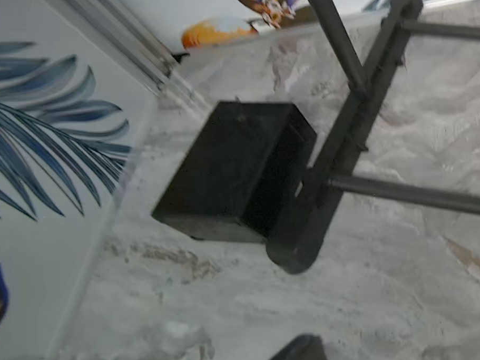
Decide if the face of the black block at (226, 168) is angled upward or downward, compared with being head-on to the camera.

up

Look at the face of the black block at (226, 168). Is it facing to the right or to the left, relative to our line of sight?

left

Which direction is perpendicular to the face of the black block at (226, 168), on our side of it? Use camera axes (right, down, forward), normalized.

(-0.56, -0.48, -0.67)

